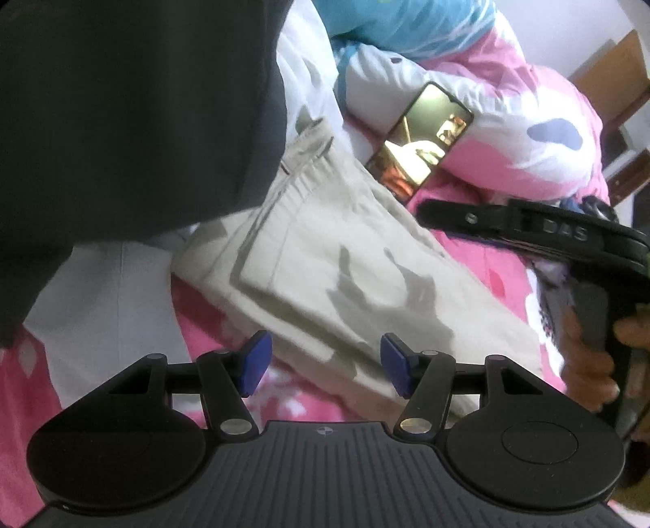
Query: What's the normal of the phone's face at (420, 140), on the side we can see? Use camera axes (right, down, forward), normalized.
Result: [-0.18, 0.49, -0.85]
